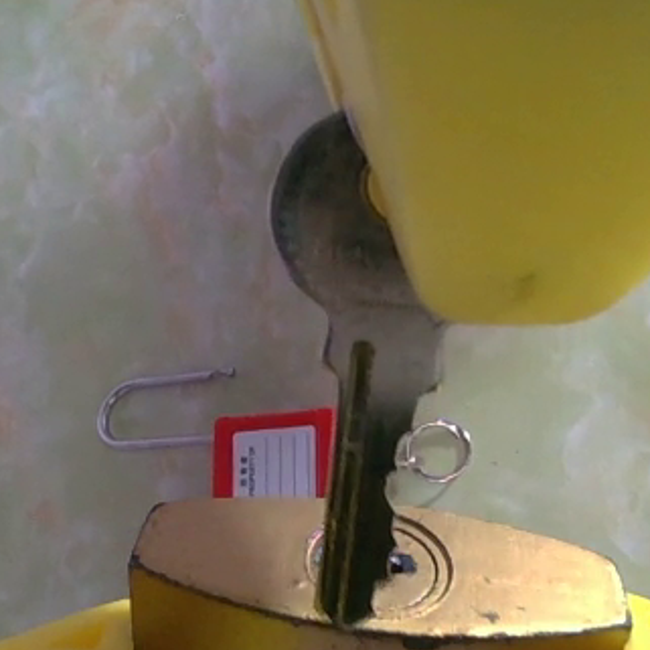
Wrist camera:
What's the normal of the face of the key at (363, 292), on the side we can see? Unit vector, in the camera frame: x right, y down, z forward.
x=-0.09, y=0.24, z=-0.97

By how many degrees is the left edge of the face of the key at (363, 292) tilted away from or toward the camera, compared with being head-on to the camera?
away by 3 degrees

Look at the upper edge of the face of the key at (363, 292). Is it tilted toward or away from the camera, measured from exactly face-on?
toward

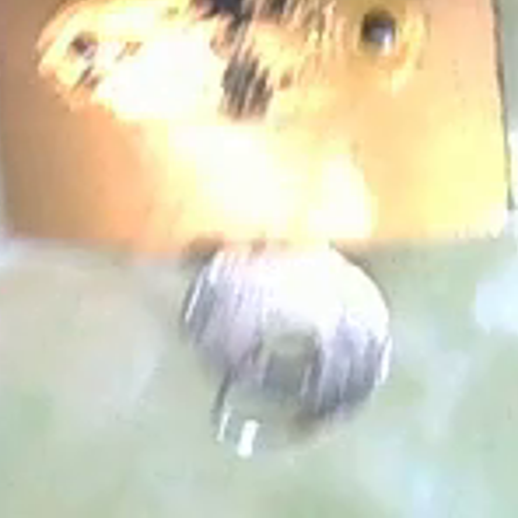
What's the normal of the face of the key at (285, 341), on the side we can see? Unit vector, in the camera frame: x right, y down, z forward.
x=-0.07, y=0.55, z=-0.83

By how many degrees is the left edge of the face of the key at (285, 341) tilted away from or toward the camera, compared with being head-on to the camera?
away by 4 degrees

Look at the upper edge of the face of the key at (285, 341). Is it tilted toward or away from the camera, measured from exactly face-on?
toward

